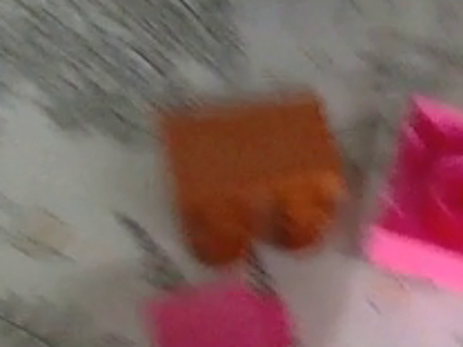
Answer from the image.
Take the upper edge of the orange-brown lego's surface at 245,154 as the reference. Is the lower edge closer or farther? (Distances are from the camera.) Closer.
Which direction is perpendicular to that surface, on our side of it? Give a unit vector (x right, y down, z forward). (-0.06, -0.39, -0.92)
